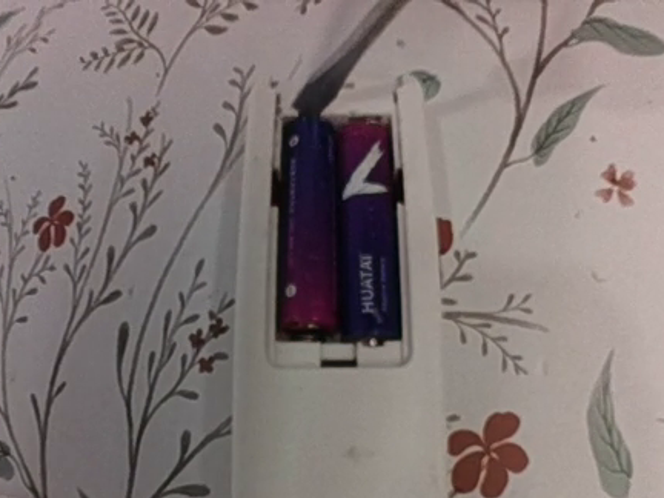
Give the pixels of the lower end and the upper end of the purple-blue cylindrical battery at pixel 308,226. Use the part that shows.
309,335 and 309,117
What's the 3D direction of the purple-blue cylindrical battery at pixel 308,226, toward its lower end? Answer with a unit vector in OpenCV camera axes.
[0.02, 0.92, -0.39]
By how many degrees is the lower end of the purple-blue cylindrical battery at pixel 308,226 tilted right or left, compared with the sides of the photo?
0°.
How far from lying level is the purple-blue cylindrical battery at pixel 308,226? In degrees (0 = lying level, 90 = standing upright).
7°.
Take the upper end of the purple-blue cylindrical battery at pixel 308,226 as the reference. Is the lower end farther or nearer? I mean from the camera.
Nearer.
